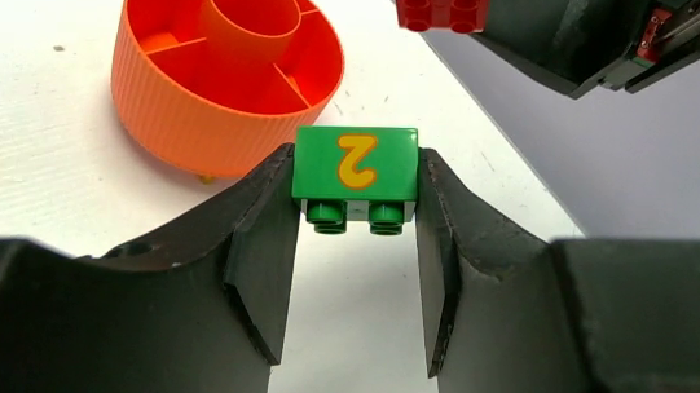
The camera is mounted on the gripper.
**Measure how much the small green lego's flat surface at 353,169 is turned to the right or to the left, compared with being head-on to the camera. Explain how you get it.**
Normal (right, down, forward): (-0.10, -0.23, -0.97)
Result: 6 degrees left

